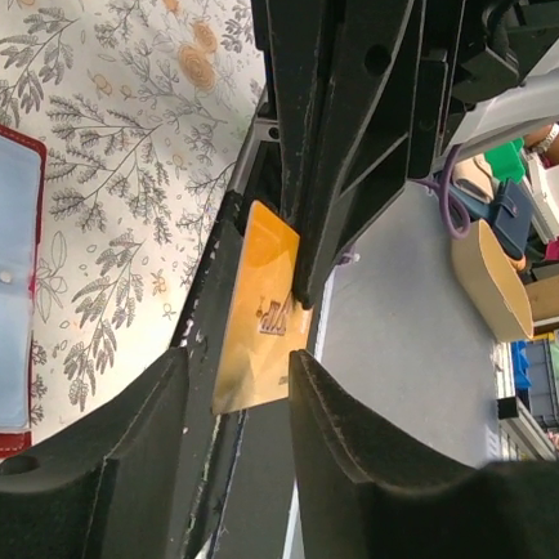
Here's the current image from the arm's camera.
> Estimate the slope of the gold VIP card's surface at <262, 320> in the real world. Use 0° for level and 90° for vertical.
29°
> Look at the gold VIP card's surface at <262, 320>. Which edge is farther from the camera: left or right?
Right
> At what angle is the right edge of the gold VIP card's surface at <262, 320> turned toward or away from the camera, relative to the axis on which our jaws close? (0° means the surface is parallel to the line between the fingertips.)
66° away
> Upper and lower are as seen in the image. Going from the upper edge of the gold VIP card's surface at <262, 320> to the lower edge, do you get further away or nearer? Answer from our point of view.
Further away
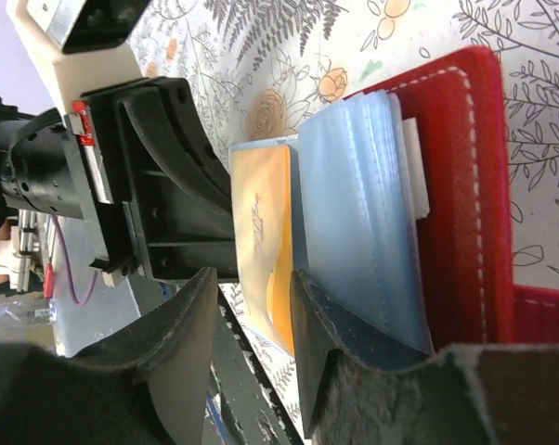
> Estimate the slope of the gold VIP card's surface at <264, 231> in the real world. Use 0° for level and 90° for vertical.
9°
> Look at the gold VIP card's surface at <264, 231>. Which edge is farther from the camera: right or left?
Left
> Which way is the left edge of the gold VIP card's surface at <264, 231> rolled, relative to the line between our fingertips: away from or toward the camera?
Away
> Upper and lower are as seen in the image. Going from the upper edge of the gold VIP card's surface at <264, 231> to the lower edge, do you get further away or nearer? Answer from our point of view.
Further away
